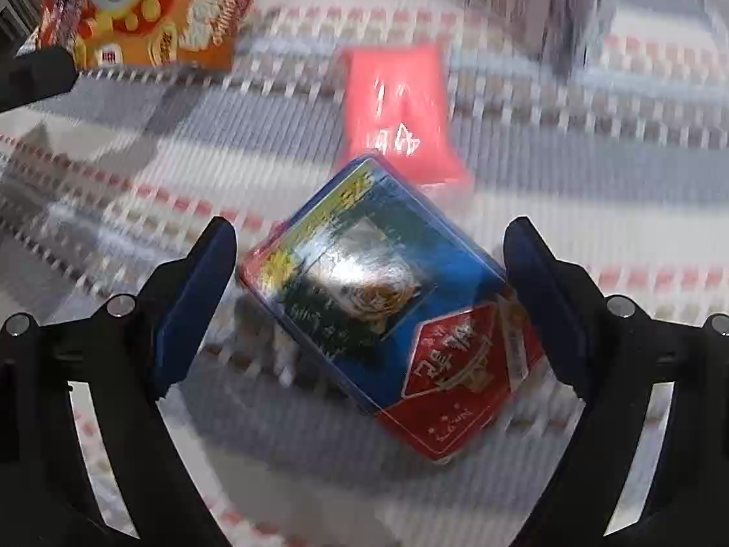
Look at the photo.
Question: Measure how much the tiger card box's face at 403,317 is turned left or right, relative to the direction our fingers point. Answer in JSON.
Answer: {"direction": "left", "degrees": 7}

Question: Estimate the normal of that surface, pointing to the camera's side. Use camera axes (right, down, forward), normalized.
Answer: (-0.11, -0.08, -0.99)

